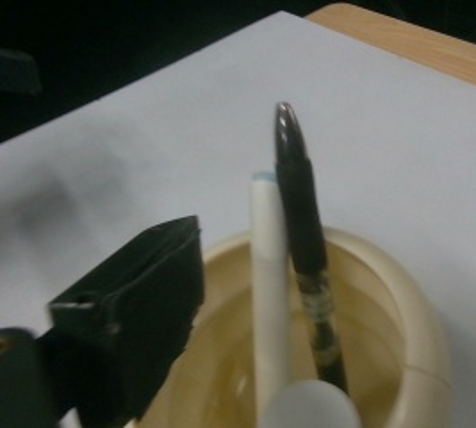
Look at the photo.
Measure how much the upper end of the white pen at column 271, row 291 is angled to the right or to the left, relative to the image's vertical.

to the left by 2 degrees

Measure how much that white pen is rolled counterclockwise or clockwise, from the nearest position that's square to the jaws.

counterclockwise by 1 degree

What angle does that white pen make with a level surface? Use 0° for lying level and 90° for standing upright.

46 degrees

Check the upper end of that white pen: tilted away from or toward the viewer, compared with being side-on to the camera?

toward the viewer

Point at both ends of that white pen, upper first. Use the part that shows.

column 267, row 172 and column 276, row 423

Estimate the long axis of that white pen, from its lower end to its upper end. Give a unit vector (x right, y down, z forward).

[-0.04, -0.99, -0.10]

